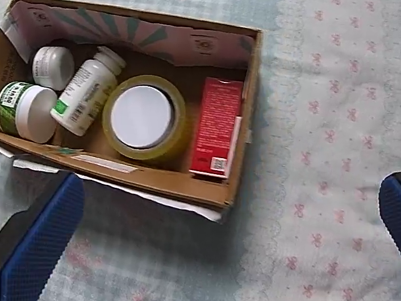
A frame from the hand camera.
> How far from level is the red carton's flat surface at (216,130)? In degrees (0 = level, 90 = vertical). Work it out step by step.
Normal (right, down, forward): [-0.13, -0.14, -0.98]
Up: [-0.14, -0.15, -0.98]
Result: 1 degree
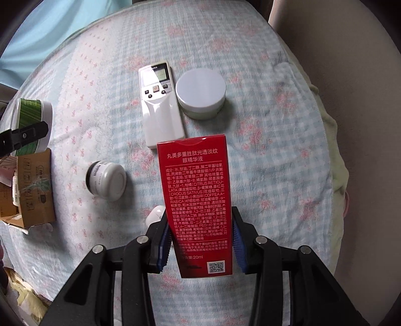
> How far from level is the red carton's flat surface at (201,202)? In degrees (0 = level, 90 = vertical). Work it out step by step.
Normal (right, down, forward): [-0.03, 0.05, -1.00]
Up: [-0.03, -0.12, -0.99]
Result: 9 degrees
